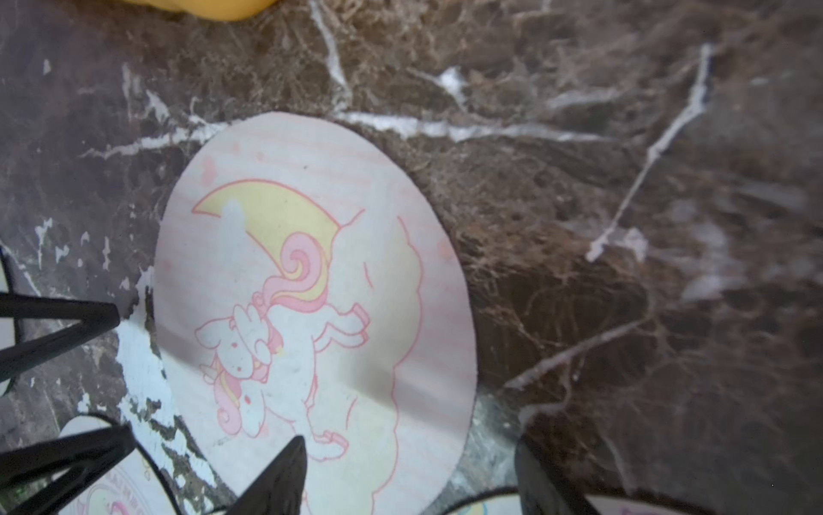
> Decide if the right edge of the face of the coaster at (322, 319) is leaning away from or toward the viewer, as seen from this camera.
toward
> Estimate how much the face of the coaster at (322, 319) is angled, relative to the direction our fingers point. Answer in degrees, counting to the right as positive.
-22
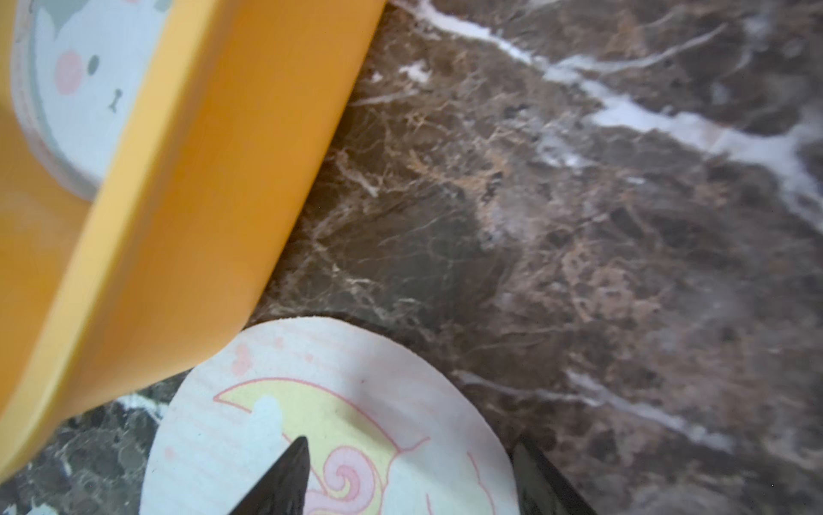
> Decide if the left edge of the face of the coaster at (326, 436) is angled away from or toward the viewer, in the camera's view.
away
